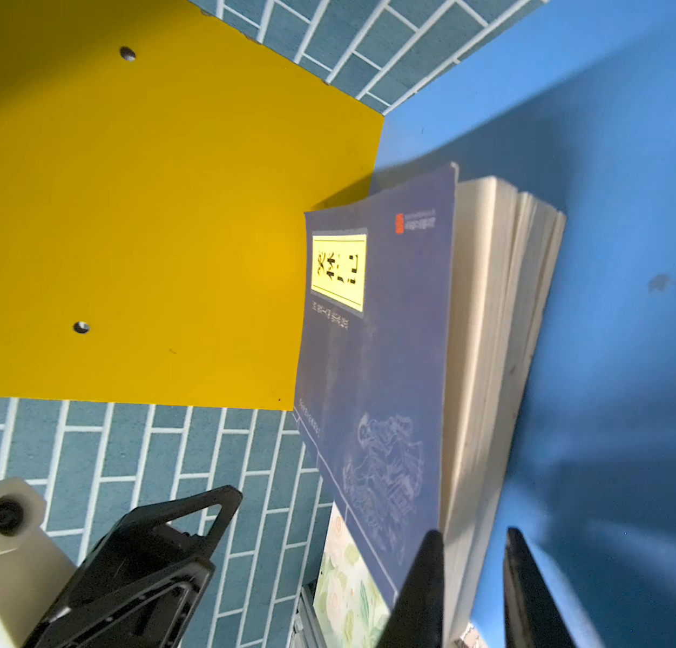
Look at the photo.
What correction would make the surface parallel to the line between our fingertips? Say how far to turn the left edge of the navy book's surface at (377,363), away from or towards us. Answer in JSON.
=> {"turn": "towards", "degrees": 56}
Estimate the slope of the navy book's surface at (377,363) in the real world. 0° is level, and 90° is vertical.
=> 7°
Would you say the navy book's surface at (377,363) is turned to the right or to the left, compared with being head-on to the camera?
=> Left
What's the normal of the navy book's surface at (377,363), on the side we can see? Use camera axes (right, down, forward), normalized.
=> [-0.96, -0.04, -0.27]
